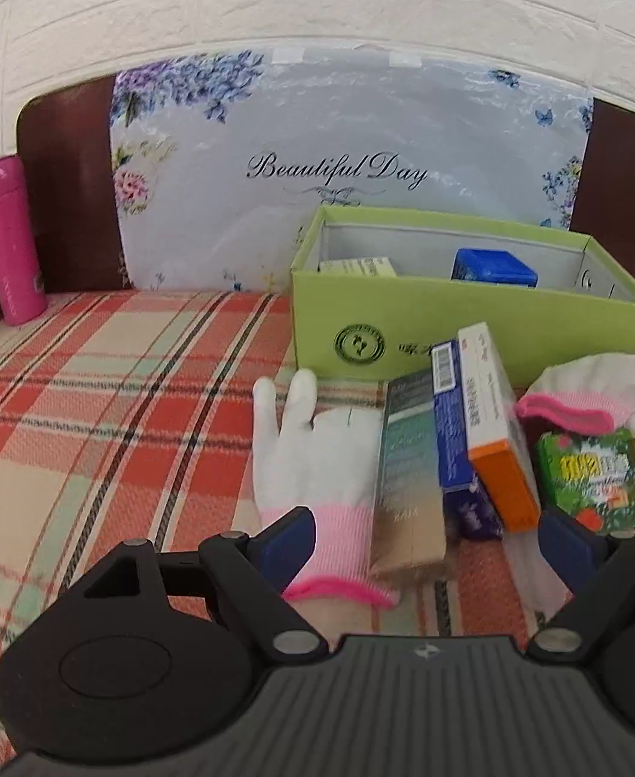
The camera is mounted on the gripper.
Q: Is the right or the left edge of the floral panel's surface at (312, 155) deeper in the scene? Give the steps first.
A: Normal (right, down, forward): (-0.11, 0.60, -0.79)
Result: left
